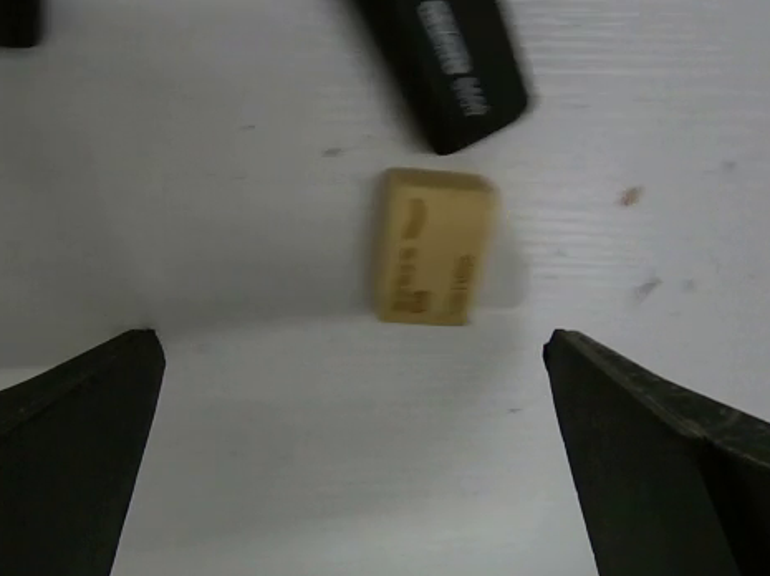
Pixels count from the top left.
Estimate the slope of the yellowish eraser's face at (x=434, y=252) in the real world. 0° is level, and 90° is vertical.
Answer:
4°
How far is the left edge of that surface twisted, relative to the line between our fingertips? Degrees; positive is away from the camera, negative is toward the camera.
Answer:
-4
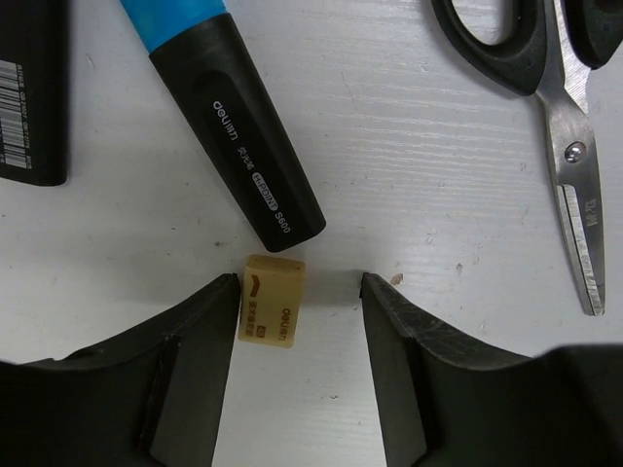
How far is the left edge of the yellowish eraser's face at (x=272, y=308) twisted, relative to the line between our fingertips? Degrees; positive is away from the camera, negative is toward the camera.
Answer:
1
